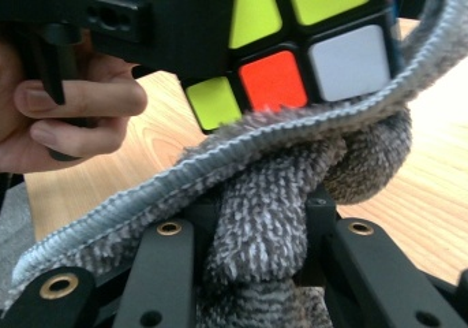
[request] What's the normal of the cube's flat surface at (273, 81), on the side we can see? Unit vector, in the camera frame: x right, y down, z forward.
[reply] x=-0.29, y=0.61, z=-0.74
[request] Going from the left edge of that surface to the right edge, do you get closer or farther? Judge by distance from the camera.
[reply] closer
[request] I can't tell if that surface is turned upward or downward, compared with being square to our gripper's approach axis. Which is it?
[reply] down
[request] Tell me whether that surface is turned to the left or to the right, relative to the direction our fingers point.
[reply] left
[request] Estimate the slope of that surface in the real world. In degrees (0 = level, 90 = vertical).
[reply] 88 deg
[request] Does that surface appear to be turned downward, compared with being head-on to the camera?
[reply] yes
